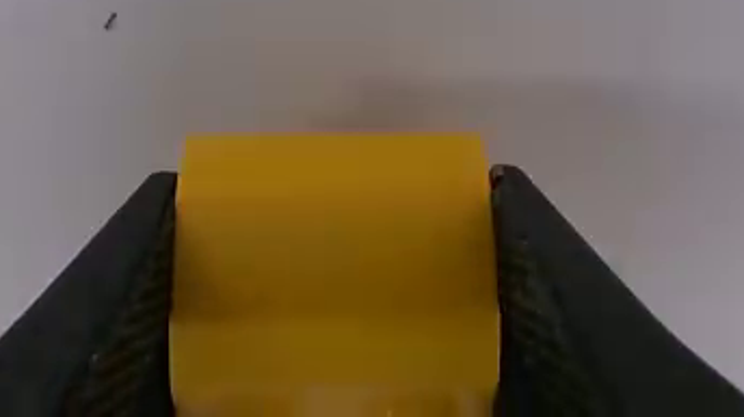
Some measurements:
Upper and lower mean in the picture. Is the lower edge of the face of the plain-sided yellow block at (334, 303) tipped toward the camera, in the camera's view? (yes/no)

no

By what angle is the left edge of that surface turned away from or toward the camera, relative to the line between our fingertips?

toward the camera by 2 deg

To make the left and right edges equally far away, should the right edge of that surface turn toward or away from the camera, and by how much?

turn it toward the camera by 2 deg

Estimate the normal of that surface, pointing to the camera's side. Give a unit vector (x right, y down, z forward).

[0.07, 0.09, -0.99]

